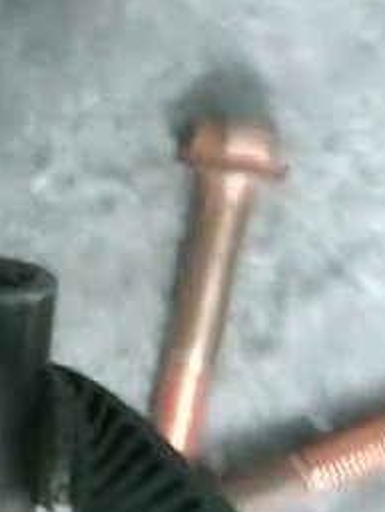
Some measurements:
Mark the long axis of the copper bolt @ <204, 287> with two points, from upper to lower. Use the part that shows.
<238, 123> and <171, 453>
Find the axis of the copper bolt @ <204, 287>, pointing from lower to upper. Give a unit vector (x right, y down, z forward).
[0.18, -0.94, -0.27]
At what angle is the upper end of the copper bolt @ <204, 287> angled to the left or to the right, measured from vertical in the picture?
11° to the right
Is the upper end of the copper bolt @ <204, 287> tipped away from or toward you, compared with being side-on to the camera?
toward me
